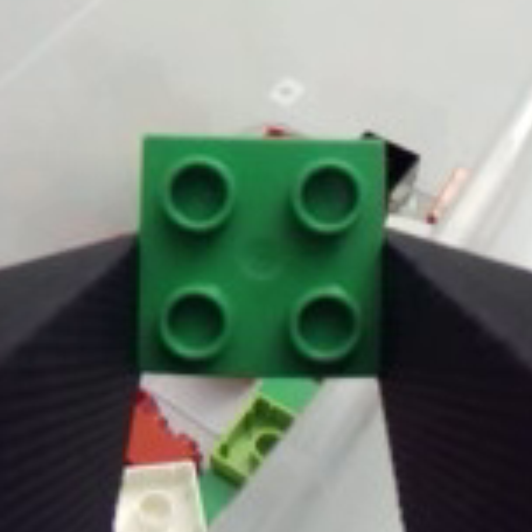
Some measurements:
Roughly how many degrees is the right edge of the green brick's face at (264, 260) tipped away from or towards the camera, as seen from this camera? 1 deg towards the camera.
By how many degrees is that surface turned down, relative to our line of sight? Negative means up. 3
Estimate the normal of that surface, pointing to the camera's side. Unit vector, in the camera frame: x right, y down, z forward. x=-0.01, y=0.07, z=-1.00
